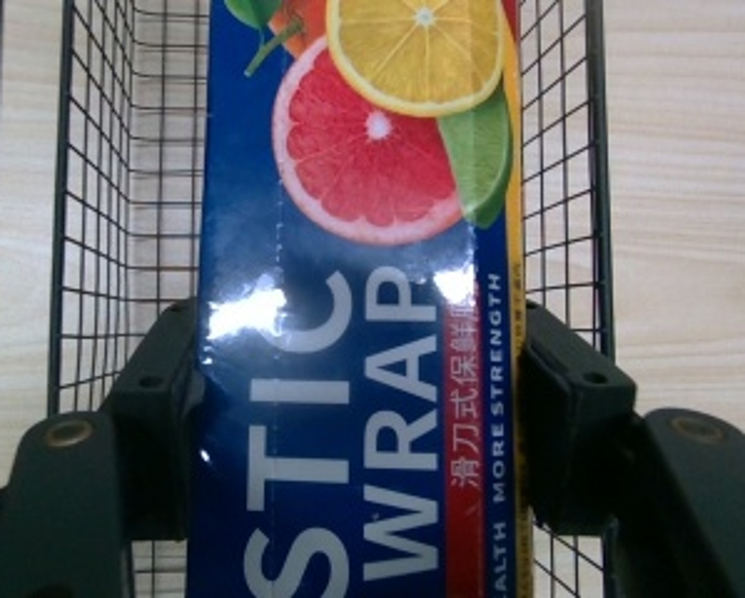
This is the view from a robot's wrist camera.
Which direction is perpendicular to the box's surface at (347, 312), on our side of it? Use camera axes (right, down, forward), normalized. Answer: x=0.13, y=-0.14, z=-0.98
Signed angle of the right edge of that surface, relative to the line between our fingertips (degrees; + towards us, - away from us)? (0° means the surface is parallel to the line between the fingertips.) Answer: 1
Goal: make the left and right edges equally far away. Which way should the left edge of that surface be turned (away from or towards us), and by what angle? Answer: turn it 5 degrees away from us
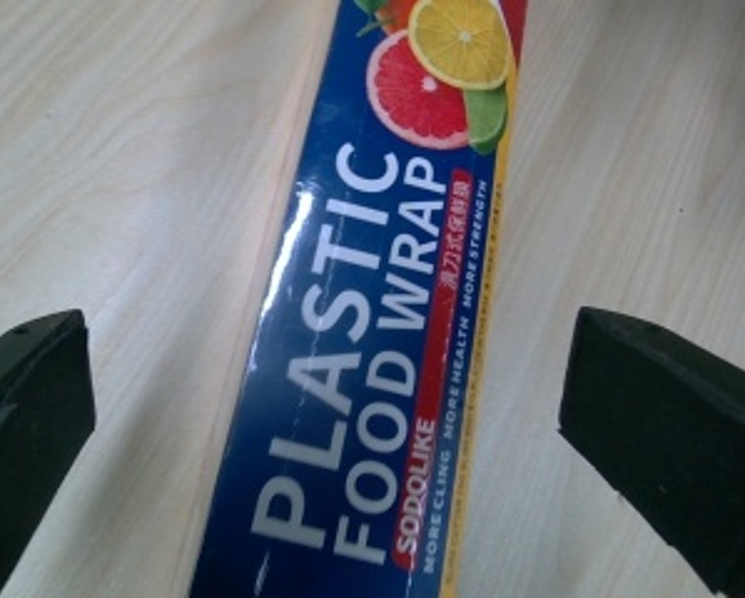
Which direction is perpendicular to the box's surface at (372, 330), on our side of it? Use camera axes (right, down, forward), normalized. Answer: x=0.28, y=-0.26, z=-0.92
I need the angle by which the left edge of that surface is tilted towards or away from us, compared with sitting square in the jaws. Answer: 6 degrees towards
